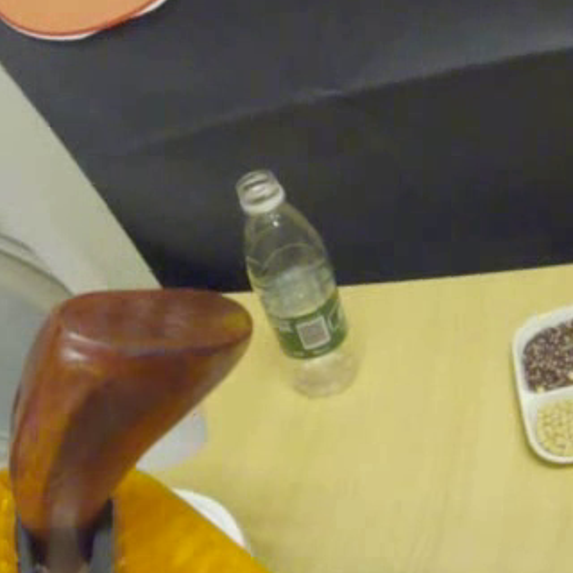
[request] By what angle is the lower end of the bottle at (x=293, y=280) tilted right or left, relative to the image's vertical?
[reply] Right by 20 deg.
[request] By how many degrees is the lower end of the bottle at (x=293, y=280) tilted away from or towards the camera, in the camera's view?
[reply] Away by 29 deg.
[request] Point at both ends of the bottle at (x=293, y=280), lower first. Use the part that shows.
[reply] (x=328, y=391) and (x=250, y=171)
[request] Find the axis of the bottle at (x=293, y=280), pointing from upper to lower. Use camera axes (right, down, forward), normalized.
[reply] x=0.28, y=0.84, z=0.46
